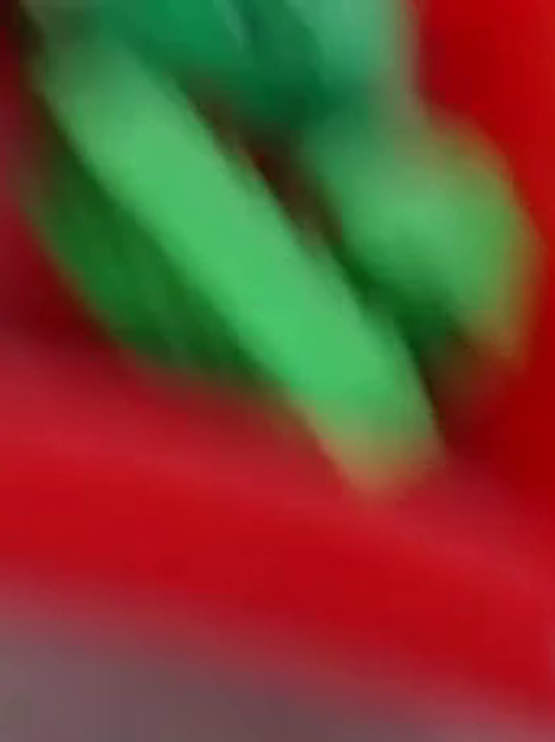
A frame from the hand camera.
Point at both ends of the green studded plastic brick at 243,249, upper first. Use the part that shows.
54,47 and 410,471
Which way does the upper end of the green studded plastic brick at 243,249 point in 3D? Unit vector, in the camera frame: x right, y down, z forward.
x=-0.58, y=-0.79, z=0.23
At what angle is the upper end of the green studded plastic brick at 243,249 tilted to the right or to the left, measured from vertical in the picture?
Left by 40 degrees
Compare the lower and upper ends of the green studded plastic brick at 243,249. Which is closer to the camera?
Lower
